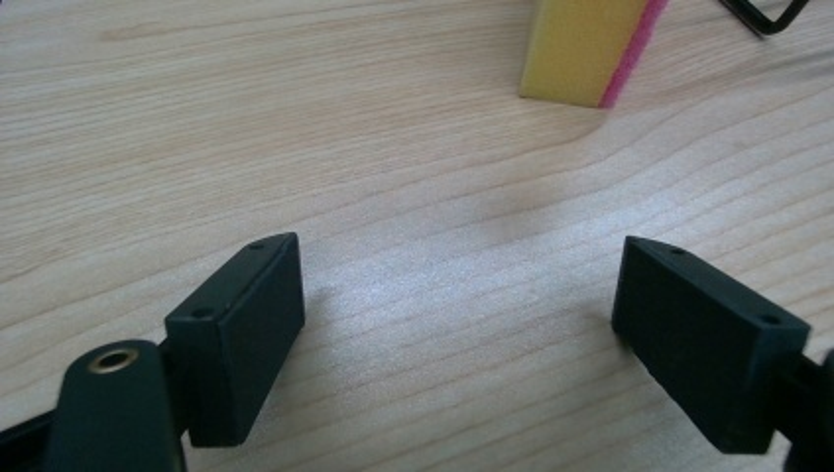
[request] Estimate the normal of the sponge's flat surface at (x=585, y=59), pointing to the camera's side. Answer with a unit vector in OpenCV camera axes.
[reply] (-0.22, 0.84, -0.49)
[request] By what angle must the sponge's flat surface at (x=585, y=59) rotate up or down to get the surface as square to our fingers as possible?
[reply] turn it 42° up
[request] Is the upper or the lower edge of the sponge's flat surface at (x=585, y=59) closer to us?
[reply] the upper edge
